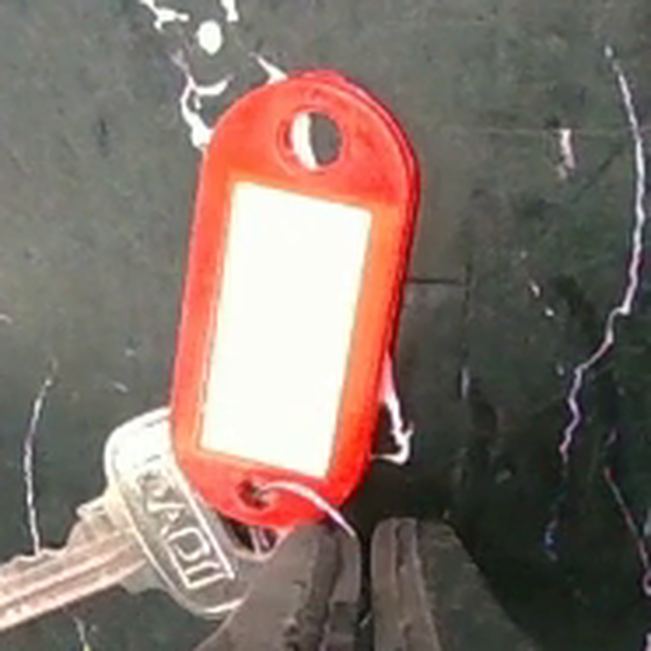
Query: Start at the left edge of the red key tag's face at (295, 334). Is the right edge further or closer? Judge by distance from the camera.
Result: Closer
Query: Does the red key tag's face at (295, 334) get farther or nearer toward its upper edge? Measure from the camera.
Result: Nearer
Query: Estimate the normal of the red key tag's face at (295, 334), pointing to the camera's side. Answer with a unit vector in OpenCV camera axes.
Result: [-0.34, 0.24, -0.91]
